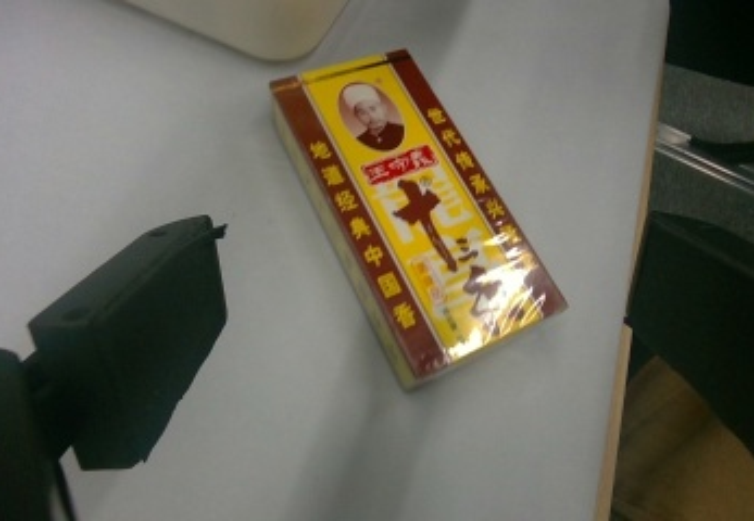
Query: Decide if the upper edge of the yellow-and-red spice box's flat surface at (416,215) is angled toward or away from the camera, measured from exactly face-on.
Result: Away.
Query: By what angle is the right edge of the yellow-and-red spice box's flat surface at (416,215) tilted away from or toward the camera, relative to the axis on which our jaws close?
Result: Away by 10 degrees.
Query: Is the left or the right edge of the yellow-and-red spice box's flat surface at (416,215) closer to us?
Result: Left.
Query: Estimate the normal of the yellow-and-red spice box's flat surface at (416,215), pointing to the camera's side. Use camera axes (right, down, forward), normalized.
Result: [0.13, -0.39, -0.91]
